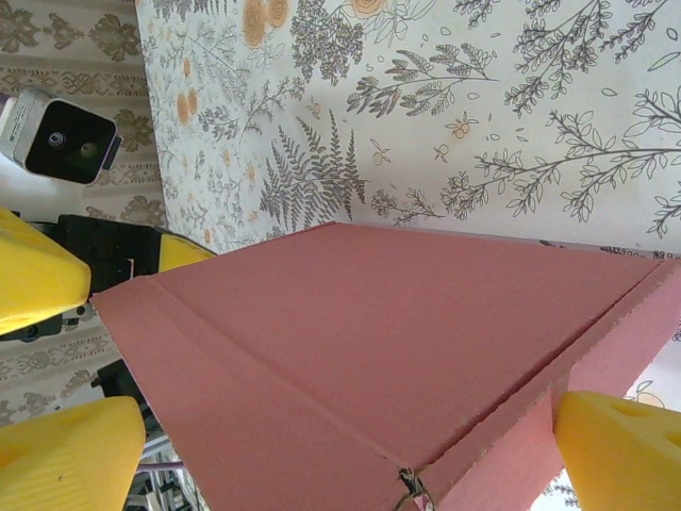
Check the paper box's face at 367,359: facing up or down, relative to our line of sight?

Up

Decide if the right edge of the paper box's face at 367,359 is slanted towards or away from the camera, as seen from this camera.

Towards

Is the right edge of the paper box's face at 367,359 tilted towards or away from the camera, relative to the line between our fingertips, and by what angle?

7 deg towards

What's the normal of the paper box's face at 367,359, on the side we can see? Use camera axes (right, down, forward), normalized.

[-0.14, -0.95, -0.30]

